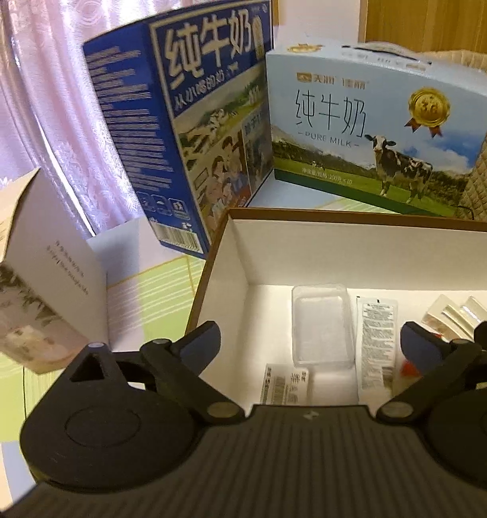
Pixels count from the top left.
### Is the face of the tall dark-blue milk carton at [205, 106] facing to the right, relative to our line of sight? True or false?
true

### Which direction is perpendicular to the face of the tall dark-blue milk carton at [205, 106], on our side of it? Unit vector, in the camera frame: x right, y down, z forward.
[0.88, 0.26, -0.39]

